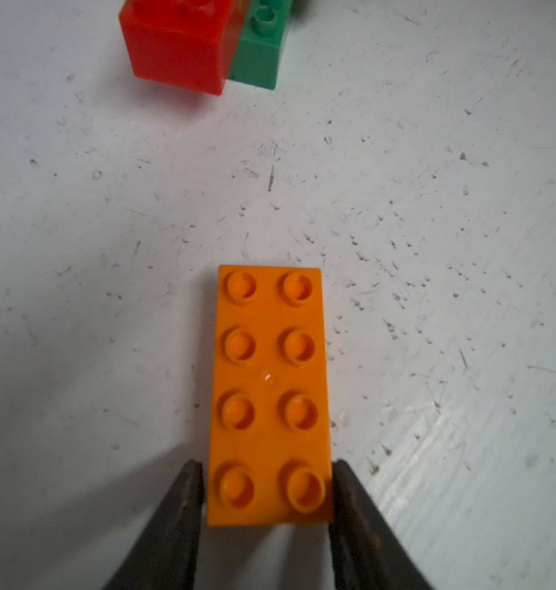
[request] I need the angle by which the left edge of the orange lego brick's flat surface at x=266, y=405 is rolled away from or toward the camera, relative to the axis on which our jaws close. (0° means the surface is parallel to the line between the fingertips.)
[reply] toward by 4 deg
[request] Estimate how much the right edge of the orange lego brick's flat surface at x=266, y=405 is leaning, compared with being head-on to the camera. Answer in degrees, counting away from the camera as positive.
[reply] 4
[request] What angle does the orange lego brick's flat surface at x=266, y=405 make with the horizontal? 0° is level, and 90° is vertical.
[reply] 1 deg
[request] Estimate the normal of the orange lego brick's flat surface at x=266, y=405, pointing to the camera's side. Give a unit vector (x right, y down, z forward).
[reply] (0.10, -0.32, -0.94)
